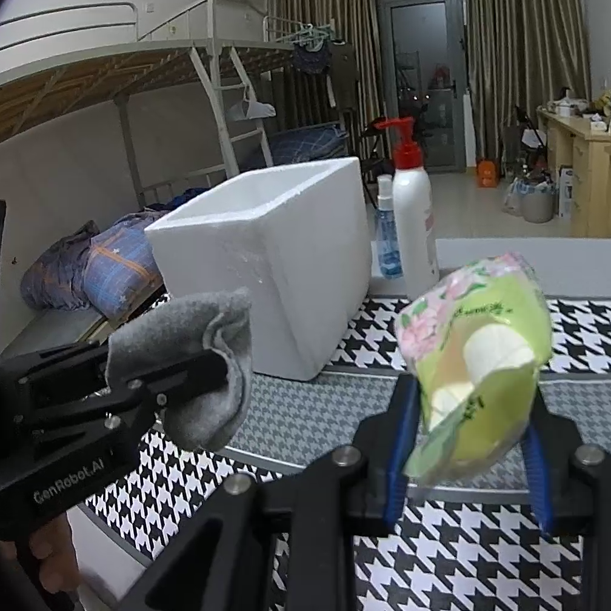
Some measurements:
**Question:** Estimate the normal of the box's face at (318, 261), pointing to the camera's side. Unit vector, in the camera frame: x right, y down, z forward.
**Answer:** (0.83, 0.08, -0.55)

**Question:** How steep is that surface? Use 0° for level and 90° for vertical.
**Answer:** 89°

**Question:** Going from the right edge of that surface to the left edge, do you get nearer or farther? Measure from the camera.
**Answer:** nearer

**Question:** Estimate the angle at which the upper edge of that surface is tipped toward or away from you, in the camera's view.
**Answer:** toward by 4°

